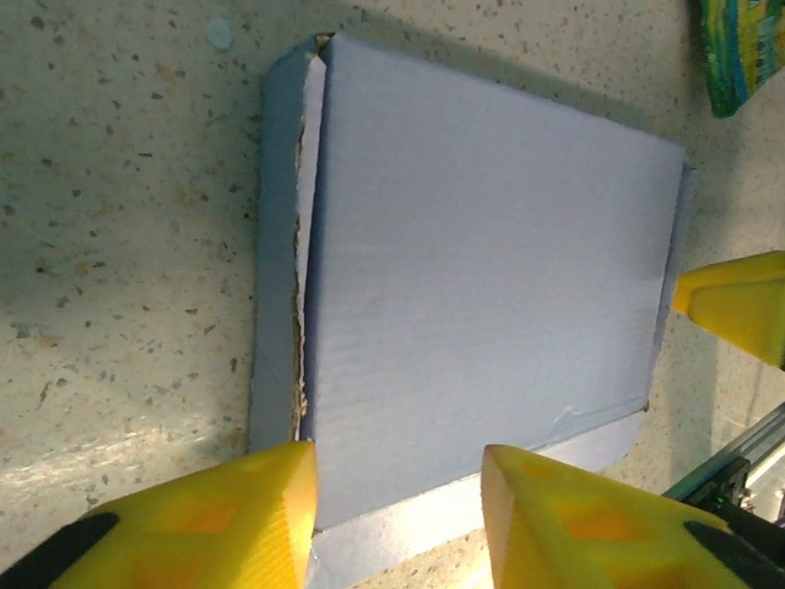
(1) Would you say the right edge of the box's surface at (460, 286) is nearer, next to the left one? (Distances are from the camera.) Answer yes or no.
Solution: No
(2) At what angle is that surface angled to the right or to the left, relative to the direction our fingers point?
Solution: 37 degrees right
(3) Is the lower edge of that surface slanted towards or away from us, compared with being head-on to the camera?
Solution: Away
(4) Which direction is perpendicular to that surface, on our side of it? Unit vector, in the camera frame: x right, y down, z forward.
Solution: [0.58, 0.19, -0.79]
